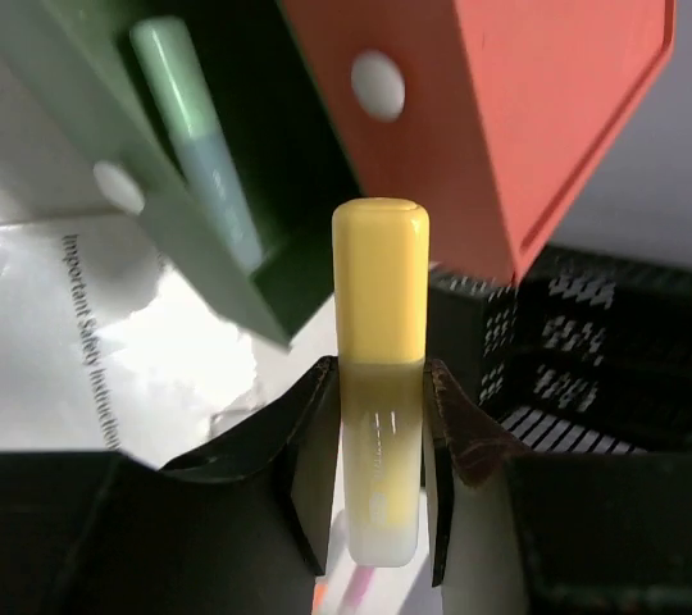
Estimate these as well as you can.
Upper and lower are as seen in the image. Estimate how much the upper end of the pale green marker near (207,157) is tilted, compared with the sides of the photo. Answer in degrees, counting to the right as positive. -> -22
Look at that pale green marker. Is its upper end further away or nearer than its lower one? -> nearer
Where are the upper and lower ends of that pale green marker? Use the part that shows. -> (151,19) and (253,272)
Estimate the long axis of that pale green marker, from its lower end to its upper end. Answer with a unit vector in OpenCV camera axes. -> [-0.25, -0.82, -0.52]
